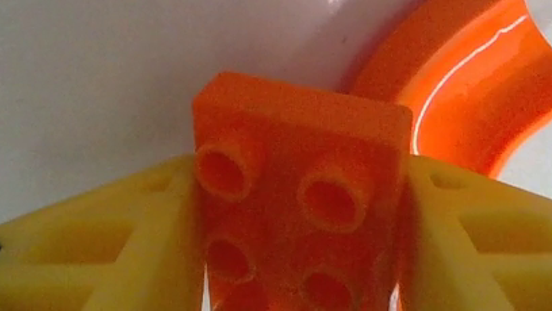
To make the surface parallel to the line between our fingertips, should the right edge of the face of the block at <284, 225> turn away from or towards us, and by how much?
turn it away from us by 16 degrees
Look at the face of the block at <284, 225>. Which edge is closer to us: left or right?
right
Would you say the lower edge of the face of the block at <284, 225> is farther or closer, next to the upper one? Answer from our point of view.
farther
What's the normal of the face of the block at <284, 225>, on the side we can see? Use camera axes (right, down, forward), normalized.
(-0.31, 0.58, -0.76)
